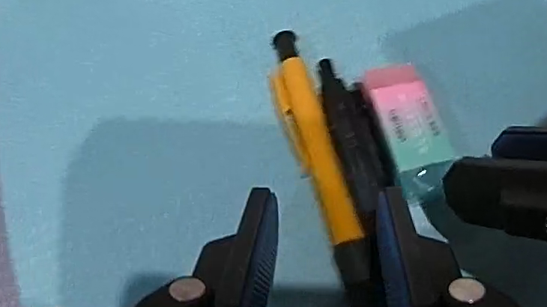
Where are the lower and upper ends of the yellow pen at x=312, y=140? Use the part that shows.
x=350, y=245 and x=275, y=34
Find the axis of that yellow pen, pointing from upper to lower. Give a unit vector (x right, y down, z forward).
(0.26, 0.85, -0.45)
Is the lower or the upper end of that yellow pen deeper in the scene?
Upper
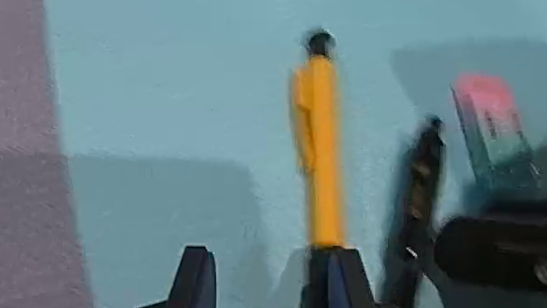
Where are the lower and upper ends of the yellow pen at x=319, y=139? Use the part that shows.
x=326, y=247 and x=310, y=31
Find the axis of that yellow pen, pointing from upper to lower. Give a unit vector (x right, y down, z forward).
(0.02, 0.86, -0.51)
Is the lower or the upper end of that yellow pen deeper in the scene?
Upper
